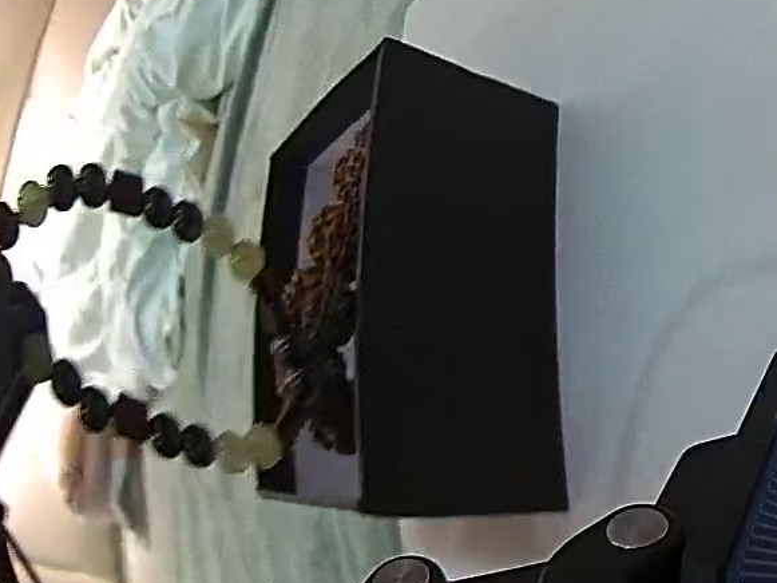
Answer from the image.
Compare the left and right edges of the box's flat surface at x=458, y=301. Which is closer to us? Left.
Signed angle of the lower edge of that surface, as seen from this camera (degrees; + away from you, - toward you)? -11
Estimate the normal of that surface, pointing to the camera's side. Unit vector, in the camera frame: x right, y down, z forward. (0.41, -0.17, -0.90)
